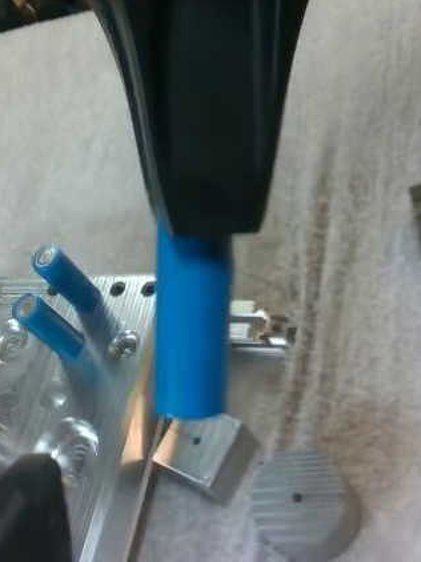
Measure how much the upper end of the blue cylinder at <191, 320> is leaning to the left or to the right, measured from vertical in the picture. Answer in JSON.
{"direction": "right", "degrees": 2}

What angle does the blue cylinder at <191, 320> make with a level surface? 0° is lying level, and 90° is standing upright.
40°

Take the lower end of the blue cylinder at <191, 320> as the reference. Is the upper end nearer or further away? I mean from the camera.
nearer

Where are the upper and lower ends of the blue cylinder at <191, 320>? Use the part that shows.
<194, 225> and <188, 418>

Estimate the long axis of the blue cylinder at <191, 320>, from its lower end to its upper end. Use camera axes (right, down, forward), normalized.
x=0.03, y=-0.97, z=-0.23

